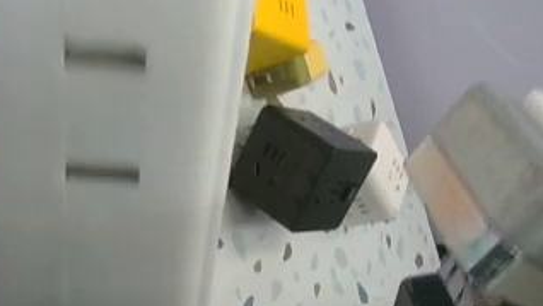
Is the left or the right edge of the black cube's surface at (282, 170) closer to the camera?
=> The right edge.
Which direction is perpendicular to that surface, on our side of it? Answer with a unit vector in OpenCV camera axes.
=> [-0.39, 0.08, -0.92]
